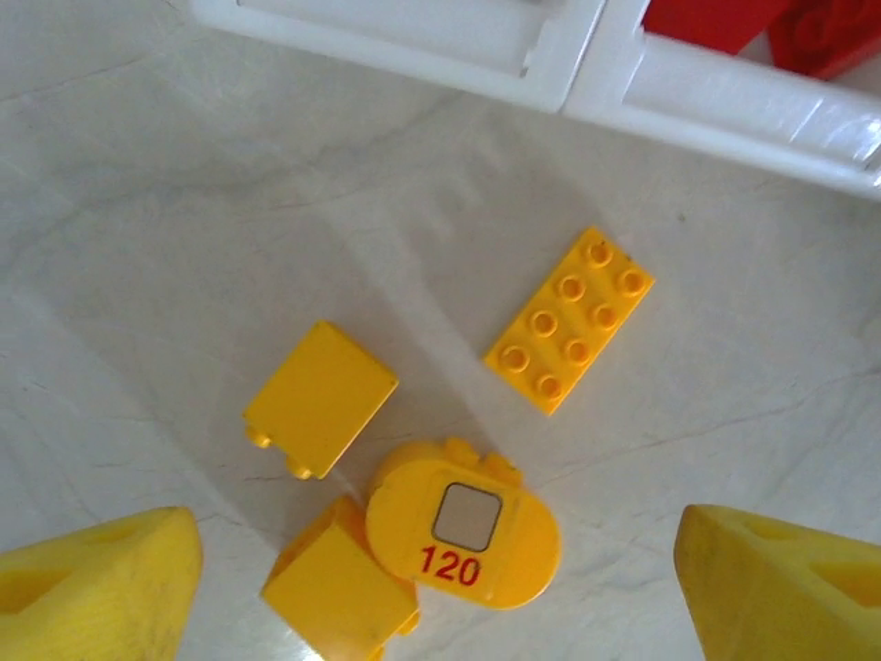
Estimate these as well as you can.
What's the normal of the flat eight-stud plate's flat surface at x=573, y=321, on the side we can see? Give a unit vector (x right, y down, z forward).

[0.06, -0.02, -1.00]

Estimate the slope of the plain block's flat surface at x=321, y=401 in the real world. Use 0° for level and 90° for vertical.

3°

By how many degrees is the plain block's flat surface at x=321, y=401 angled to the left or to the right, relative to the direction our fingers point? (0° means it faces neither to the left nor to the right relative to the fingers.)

right by 3°

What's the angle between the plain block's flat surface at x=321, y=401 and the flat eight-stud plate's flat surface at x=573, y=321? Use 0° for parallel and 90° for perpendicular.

0°

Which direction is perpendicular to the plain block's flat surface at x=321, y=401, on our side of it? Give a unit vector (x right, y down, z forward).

[0.06, -0.02, -1.00]

